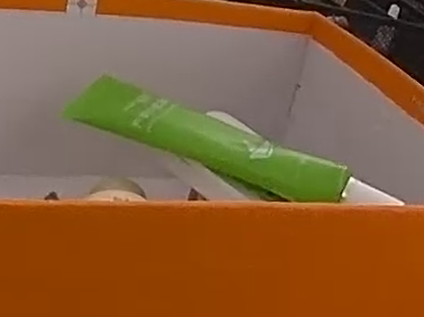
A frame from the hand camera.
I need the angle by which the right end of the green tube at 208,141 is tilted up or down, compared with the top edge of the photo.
22° down
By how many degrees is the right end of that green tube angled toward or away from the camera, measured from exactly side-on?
24° toward the camera
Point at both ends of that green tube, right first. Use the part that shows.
343,198 and 71,89
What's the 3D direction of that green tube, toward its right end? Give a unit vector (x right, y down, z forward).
(0.86, 0.34, -0.38)
